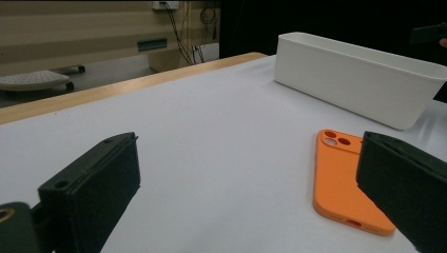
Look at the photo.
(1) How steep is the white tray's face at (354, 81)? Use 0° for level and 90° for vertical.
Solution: 86 degrees
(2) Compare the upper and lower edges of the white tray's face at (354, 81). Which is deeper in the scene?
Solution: lower
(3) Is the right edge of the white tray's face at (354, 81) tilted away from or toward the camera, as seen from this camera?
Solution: toward
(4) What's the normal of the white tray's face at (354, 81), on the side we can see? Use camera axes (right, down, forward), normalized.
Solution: x=-0.69, y=0.41, z=-0.59
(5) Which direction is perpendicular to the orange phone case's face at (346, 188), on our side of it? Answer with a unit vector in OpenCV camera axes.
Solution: x=0.07, y=-0.82, z=-0.56
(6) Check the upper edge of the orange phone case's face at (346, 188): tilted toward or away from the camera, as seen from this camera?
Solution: away
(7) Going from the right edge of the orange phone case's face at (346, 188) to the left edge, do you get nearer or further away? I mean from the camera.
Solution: nearer
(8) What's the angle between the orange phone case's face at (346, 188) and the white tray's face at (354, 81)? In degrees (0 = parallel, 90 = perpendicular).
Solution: 87 degrees
